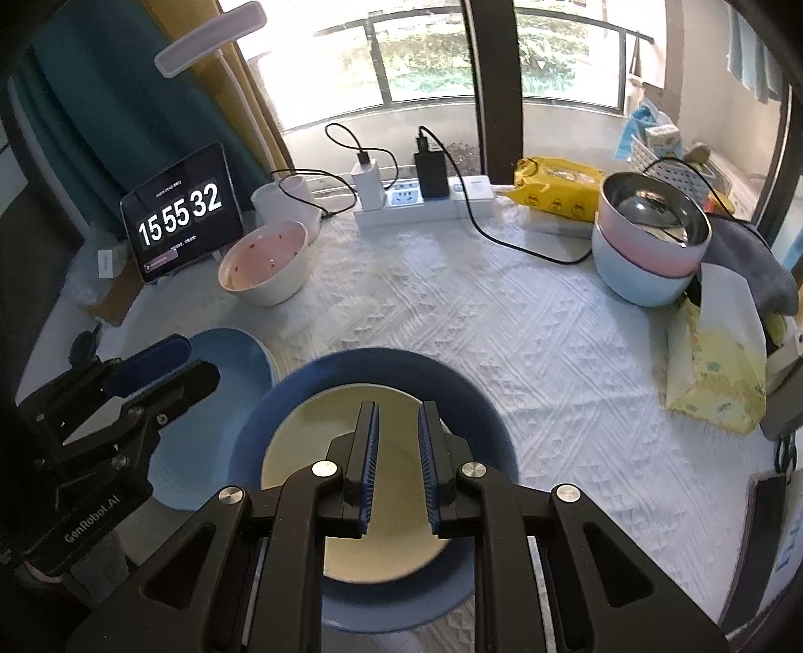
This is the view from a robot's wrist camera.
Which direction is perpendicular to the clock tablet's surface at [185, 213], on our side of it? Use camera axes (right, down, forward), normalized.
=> [0.12, 0.39, -0.92]
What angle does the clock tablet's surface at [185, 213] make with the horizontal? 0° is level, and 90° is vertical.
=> 61°
